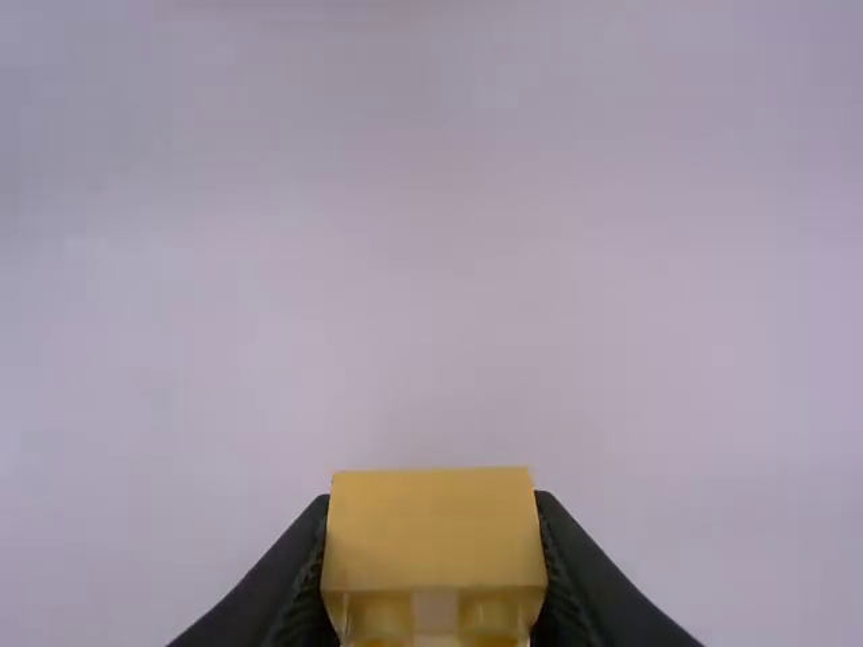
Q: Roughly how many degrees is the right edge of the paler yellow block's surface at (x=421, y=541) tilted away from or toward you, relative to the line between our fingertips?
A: 0°
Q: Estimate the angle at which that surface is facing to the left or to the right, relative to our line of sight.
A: left by 2°
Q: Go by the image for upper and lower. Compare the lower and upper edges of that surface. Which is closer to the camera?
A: lower
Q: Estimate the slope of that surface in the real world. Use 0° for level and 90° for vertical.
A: 25°
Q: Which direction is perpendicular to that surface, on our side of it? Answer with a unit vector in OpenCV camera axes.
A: x=-0.02, y=-0.65, z=-0.76
